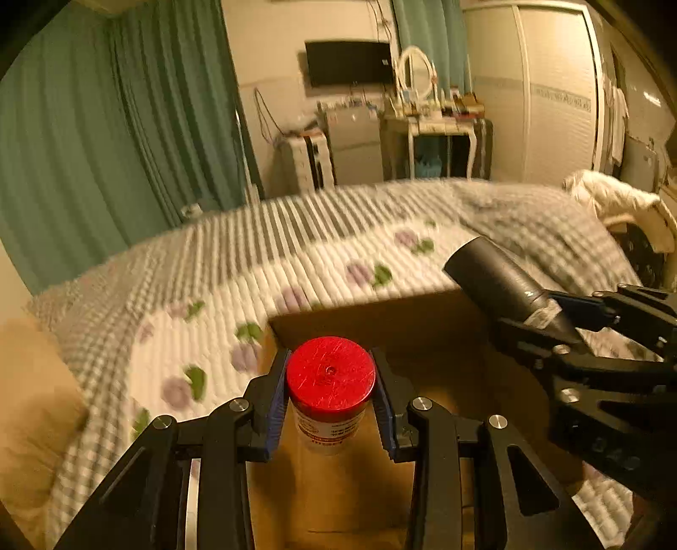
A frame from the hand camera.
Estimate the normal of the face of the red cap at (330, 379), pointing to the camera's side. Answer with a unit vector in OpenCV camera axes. [0.05, -0.81, -0.58]
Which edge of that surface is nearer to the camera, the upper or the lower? lower
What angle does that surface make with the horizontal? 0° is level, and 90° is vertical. 11°
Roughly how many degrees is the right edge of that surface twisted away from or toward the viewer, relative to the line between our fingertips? away by 1°
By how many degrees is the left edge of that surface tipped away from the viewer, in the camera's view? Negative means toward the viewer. -2
